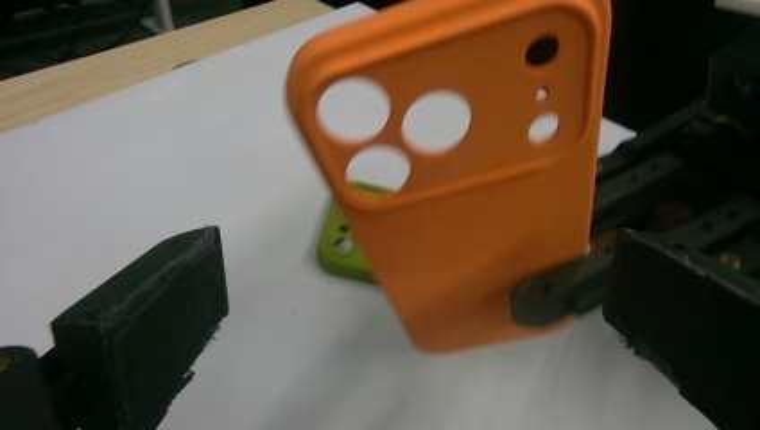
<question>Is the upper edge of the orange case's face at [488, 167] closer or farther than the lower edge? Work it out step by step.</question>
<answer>Normal (right, down, forward): x=0.07, y=0.61, z=-0.79
Result: Closer.</answer>
